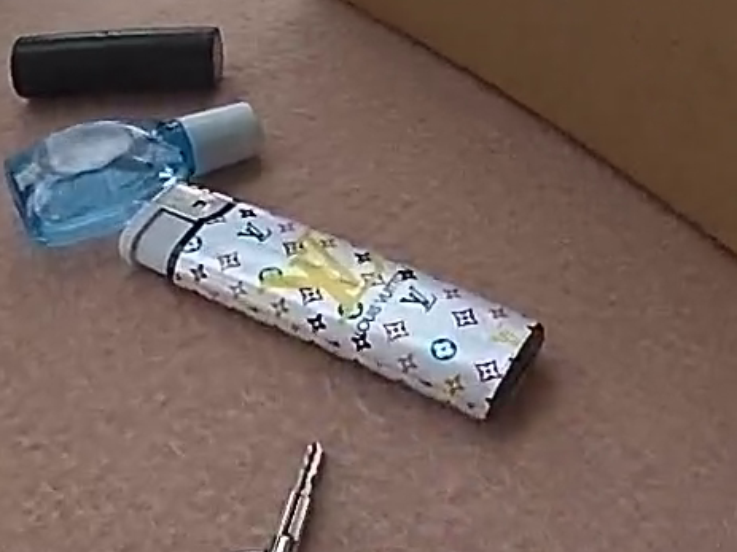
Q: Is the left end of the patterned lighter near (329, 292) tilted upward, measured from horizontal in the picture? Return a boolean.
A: true
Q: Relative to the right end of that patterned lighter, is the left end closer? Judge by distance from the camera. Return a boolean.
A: false
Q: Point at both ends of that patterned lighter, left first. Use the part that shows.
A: (133, 206) and (522, 385)
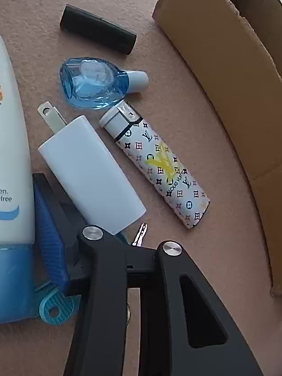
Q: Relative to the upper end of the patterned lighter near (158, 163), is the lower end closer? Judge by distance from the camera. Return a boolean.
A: false
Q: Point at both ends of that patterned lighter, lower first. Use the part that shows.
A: (200, 220) and (110, 108)
